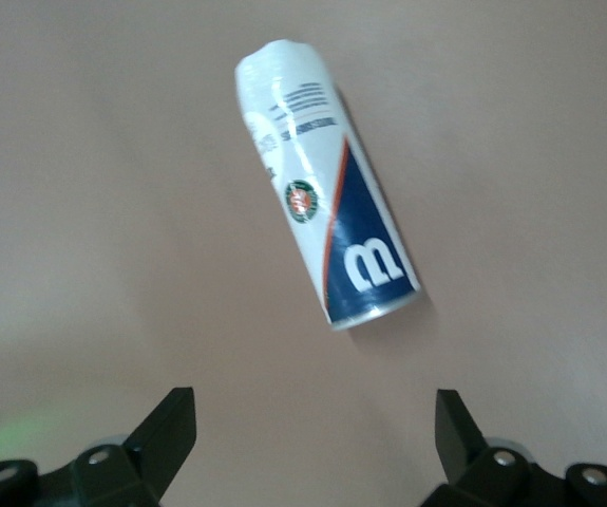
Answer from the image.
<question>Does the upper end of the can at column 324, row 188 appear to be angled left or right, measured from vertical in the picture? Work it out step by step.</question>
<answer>Ends: upper column 263, row 46; lower column 379, row 315
Result: Left</answer>
